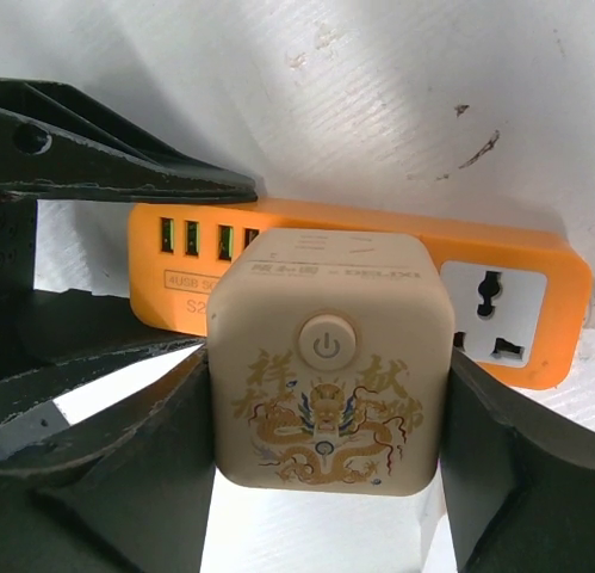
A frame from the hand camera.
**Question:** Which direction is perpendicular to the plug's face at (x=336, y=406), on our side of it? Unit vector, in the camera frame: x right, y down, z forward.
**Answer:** (-0.10, 0.23, -0.97)

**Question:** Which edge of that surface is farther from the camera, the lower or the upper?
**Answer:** The lower edge

